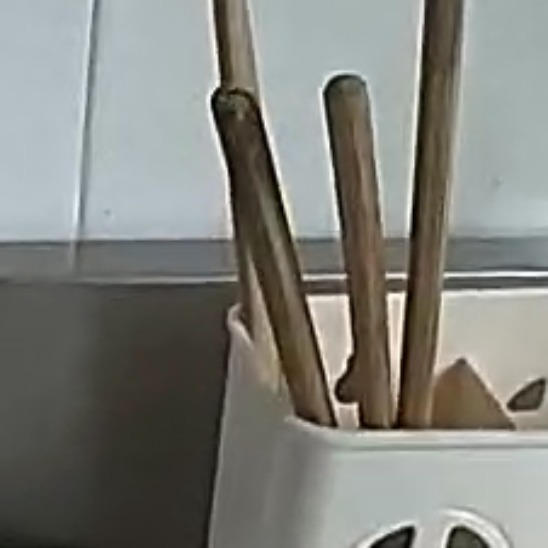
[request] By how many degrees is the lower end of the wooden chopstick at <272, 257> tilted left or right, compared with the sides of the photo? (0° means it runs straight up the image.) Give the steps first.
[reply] Ends: lower <314, 429>; upper <228, 84>
Result: 14 degrees right
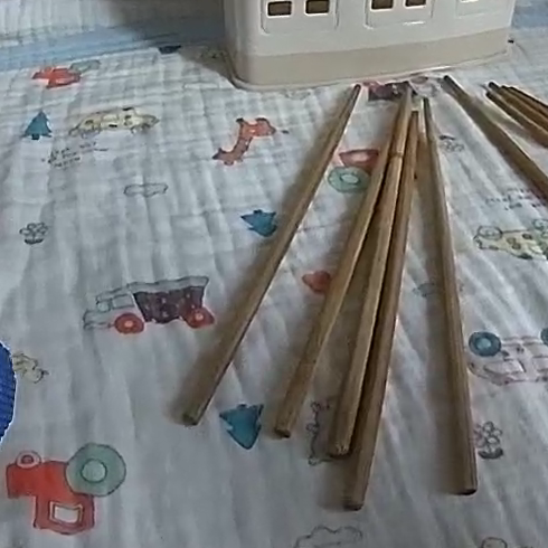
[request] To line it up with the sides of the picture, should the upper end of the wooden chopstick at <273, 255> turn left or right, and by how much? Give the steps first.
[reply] Ends: upper <358, 84>; lower <187, 423>
Result: turn it 27 degrees left
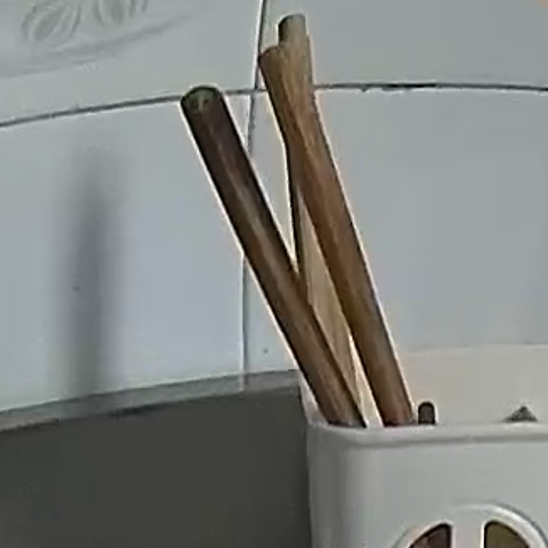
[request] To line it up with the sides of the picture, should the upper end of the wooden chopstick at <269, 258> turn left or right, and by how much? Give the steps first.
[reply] Ends: upper <195, 87>; lower <349, 428>
Result: turn it 24 degrees right
